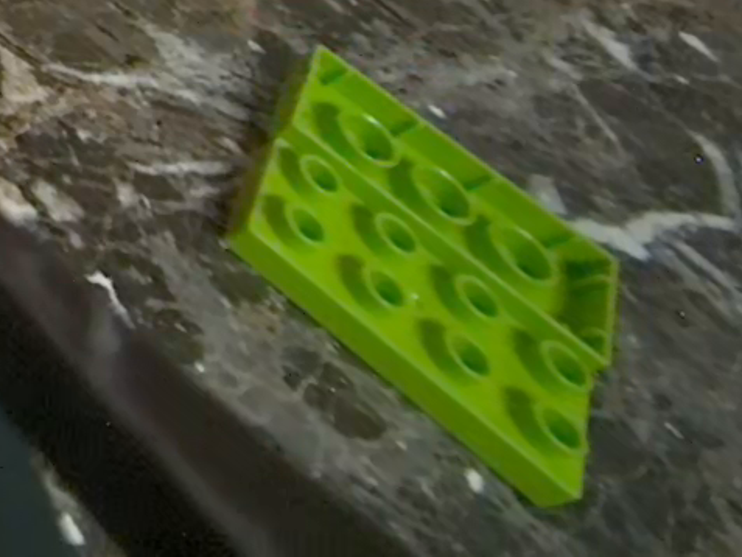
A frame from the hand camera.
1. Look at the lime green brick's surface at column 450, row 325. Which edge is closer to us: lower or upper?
Lower.
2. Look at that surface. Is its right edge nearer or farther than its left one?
Farther.
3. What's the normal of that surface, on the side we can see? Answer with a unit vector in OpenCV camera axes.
x=0.61, y=-0.42, z=-0.67
